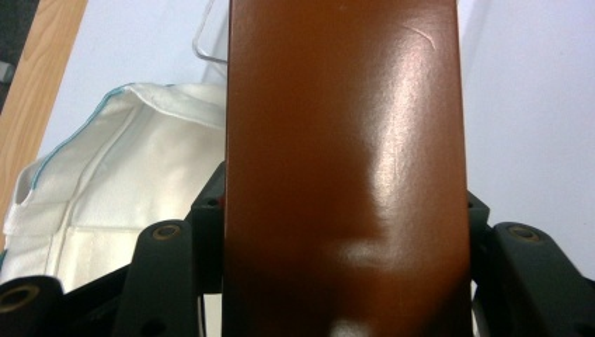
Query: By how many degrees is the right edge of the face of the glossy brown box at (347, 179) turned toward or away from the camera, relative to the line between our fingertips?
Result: 1 deg toward
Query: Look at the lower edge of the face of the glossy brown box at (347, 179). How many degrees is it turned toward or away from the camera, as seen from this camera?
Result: 3 deg toward
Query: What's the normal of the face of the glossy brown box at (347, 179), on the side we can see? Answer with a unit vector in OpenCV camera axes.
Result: (-0.01, -0.08, -1.00)
